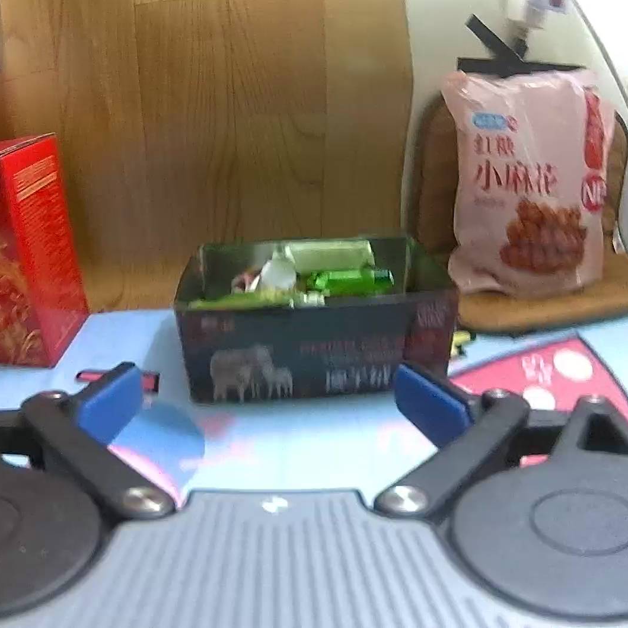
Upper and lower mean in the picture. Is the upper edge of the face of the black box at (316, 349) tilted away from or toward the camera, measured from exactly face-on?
Toward

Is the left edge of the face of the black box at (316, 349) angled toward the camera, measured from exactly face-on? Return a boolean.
True

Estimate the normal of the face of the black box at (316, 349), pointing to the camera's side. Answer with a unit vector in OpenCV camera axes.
x=0.11, y=0.49, z=-0.86

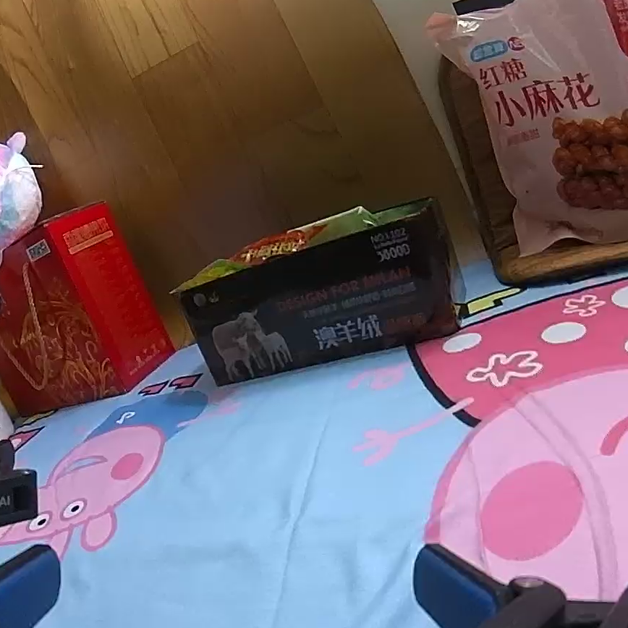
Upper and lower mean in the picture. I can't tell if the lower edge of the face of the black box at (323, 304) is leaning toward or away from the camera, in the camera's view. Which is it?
Away

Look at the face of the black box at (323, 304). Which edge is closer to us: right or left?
Right

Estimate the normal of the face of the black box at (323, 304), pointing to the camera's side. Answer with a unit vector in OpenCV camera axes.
x=-0.29, y=0.32, z=-0.90

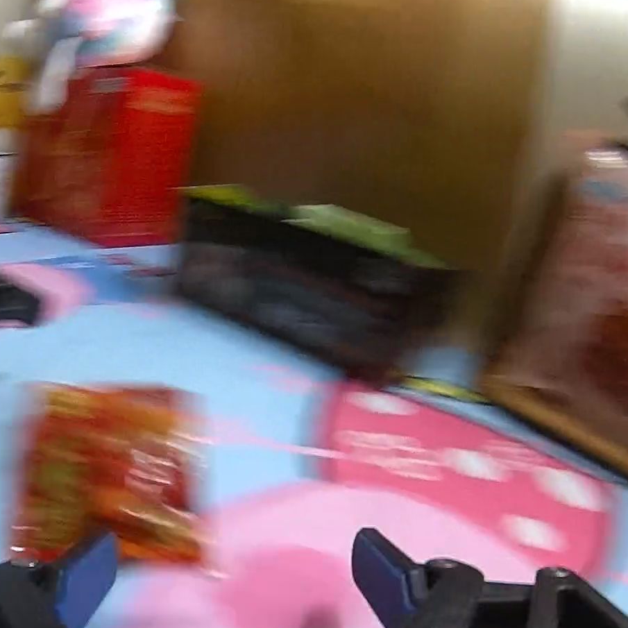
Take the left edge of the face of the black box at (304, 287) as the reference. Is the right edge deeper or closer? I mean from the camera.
Closer

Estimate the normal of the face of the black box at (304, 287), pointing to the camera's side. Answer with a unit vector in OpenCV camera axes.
x=-0.45, y=0.08, z=-0.89

